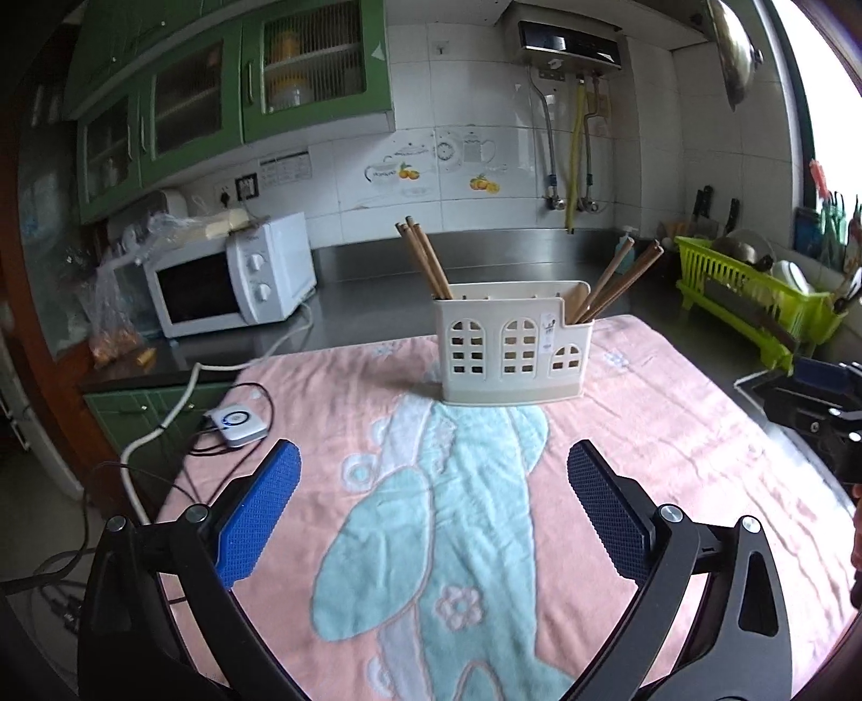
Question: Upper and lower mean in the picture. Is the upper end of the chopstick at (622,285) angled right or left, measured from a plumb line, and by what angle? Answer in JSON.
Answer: {"direction": "right", "degrees": 37}

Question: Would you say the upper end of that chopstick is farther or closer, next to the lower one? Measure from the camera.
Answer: closer

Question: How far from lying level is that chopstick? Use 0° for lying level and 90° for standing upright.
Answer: 53 degrees

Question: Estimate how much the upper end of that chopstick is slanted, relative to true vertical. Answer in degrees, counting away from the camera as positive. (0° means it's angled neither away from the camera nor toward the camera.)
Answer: 0

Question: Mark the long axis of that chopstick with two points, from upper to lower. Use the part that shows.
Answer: (660,245) and (582,324)

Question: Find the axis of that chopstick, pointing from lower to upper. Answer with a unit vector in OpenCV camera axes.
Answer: (0.44, -0.58, -0.69)

